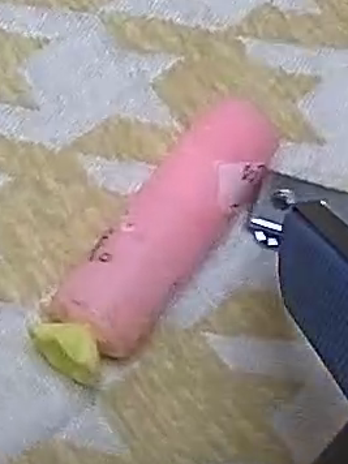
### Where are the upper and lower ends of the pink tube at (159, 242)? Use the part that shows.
(260, 111) and (55, 370)

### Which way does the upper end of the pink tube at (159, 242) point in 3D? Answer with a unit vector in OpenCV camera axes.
x=0.56, y=-0.72, z=0.41

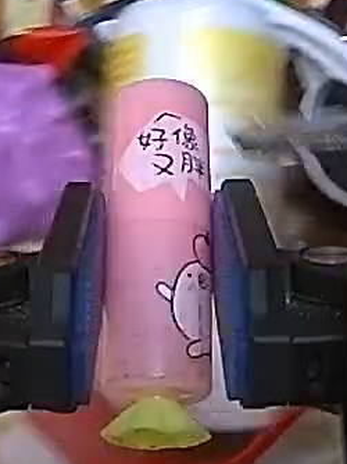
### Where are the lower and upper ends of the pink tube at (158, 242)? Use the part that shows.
(157, 405) and (160, 78)

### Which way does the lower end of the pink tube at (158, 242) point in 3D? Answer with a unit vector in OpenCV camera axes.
x=0.00, y=0.85, z=-0.52

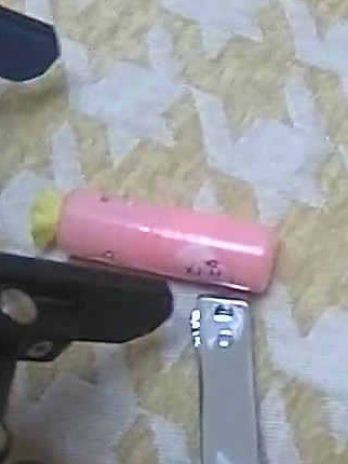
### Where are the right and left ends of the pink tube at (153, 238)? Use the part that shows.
(273, 267) and (33, 210)

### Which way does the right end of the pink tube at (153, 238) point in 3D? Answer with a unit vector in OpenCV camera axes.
x=0.96, y=0.23, z=-0.14

